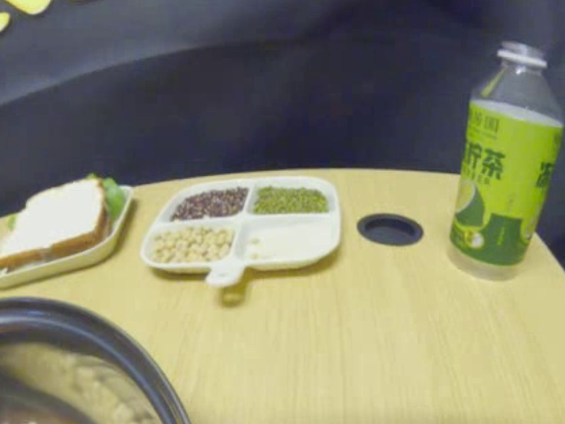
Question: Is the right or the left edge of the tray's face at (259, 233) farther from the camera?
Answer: Left.

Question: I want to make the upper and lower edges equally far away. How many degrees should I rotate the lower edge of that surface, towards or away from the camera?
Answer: Turn it 59 deg away from the camera.

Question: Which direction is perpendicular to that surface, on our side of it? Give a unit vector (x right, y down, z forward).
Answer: x=-0.09, y=-0.88, z=-0.47

